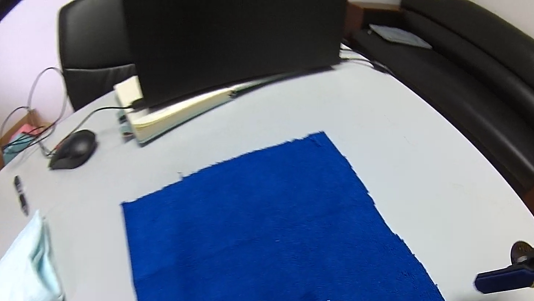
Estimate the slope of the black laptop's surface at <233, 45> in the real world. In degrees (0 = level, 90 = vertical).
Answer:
89 degrees
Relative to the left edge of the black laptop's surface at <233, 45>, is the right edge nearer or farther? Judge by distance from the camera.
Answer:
Farther
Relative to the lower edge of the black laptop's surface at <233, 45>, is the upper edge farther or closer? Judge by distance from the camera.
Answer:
Closer
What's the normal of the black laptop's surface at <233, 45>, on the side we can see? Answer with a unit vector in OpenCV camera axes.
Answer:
(0.43, 0.58, -0.69)
